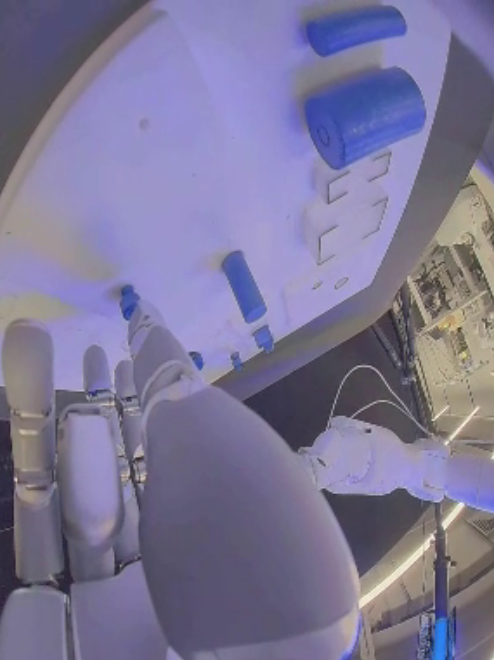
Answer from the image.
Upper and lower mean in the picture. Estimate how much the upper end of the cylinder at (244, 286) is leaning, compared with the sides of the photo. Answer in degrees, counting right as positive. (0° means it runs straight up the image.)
-25

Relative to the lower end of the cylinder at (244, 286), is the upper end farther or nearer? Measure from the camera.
Farther

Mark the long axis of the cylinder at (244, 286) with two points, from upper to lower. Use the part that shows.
(229, 254) and (258, 318)

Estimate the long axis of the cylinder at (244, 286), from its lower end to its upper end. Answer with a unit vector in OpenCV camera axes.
(-0.41, -0.83, 0.37)

